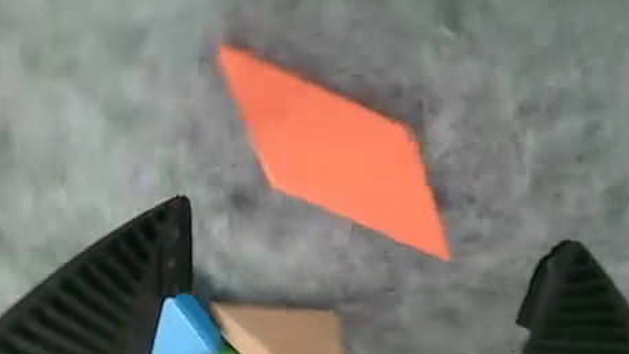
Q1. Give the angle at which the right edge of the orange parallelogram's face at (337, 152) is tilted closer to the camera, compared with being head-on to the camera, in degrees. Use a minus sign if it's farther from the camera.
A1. -8

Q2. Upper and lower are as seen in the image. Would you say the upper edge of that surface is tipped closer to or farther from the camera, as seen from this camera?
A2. Closer to the camera.

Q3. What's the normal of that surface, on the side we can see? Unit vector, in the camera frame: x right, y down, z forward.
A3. (0.09, 0.40, -0.91)

